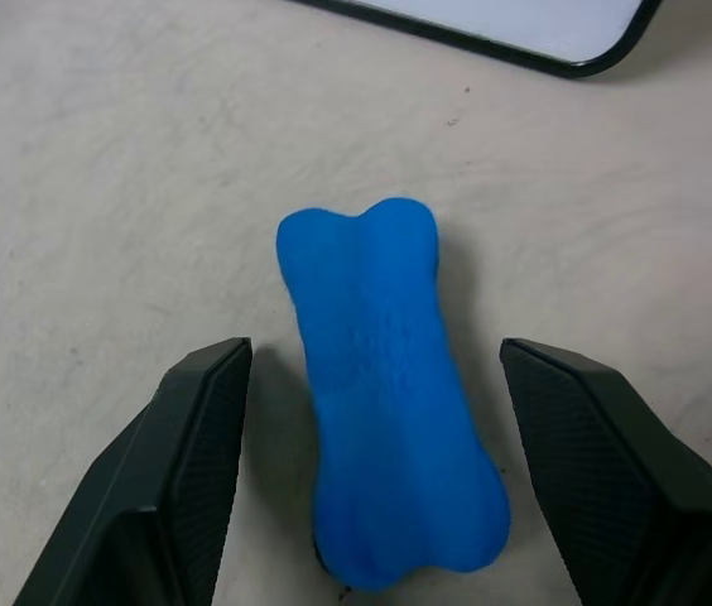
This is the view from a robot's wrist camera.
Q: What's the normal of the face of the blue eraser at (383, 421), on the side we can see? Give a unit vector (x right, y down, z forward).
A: x=-0.05, y=-0.45, z=-0.89
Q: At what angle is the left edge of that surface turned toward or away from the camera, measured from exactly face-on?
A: 0°.
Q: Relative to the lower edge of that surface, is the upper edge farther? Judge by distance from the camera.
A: Yes.
